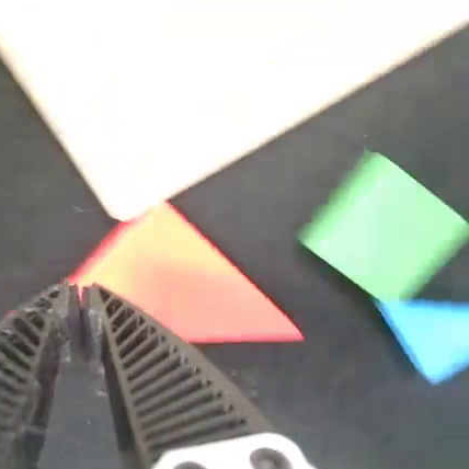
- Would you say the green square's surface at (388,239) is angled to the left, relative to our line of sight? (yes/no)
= no
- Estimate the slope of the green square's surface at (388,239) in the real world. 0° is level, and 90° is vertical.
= 4 degrees
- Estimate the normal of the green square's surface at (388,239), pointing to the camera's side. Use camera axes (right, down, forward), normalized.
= [0.22, 0.35, -0.91]
